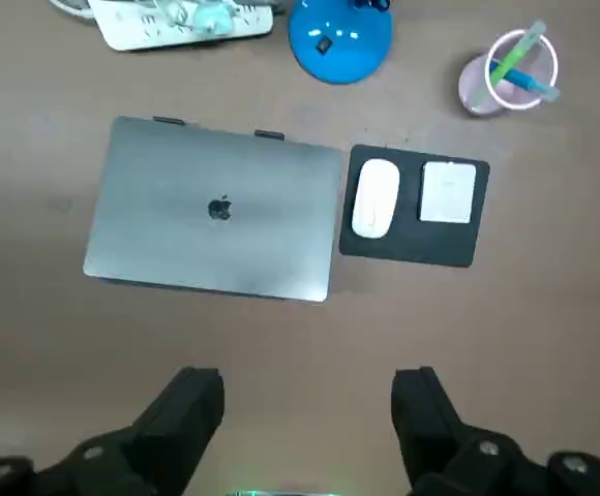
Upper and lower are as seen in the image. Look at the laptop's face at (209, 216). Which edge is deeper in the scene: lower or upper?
The upper edge.
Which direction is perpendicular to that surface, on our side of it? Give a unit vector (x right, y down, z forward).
x=0.03, y=-0.12, z=-0.99
